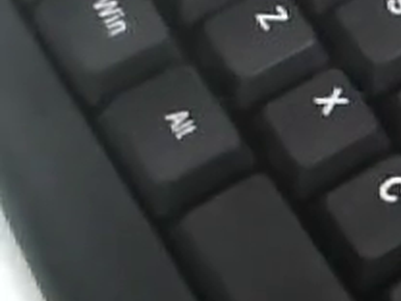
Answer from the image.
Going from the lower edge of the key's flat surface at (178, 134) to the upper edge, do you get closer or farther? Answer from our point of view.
farther
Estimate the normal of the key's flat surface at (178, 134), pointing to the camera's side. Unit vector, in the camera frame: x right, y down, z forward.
(-0.32, -0.44, -0.84)
